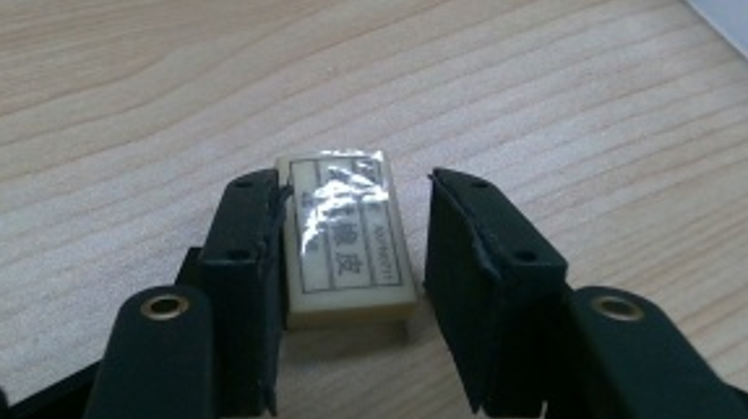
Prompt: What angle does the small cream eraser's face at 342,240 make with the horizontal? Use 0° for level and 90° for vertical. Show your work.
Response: Normal (right, down, forward): x=0.16, y=-0.49, z=-0.86
Up: x=0.14, y=-0.46, z=-0.88
Result: 2 degrees

